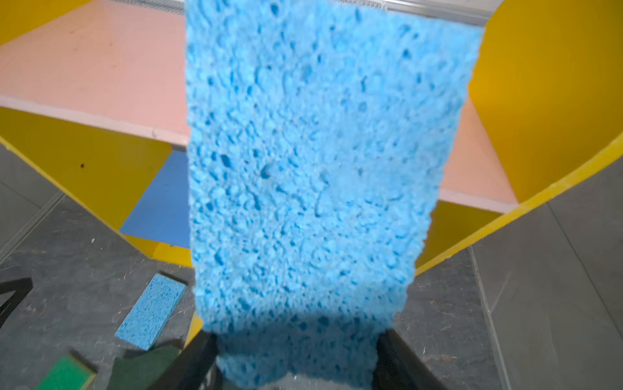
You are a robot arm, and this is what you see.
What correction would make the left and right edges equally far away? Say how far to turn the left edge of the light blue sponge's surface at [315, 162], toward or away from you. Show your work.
Normal (right, down, forward): (0.08, 0.26, -0.96)
Result: Turn it 6° away from me.
